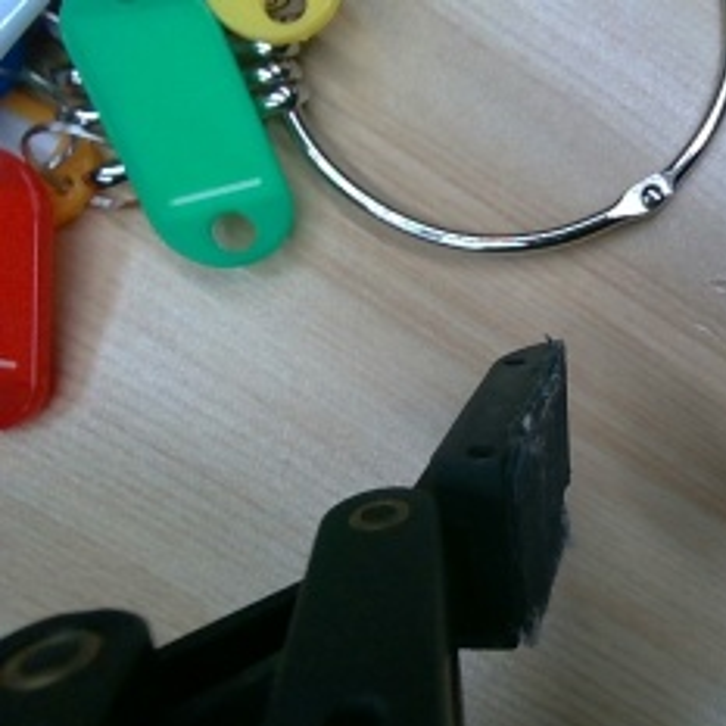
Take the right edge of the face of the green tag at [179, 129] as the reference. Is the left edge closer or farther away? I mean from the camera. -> farther away
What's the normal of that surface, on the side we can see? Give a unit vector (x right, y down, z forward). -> x=-0.11, y=0.08, z=-0.99
